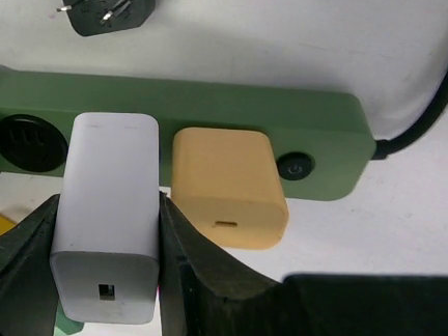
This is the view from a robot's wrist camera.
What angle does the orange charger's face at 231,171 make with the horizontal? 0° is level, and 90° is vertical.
83 degrees.

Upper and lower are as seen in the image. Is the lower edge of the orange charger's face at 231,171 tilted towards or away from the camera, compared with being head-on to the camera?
Towards.

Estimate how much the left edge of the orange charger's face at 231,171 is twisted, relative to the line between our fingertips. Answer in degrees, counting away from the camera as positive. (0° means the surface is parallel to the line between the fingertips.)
2

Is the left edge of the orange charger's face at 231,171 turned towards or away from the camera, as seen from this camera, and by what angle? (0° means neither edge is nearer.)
11 degrees towards.

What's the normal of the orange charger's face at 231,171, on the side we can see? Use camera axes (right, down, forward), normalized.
[0.13, -0.69, -0.71]

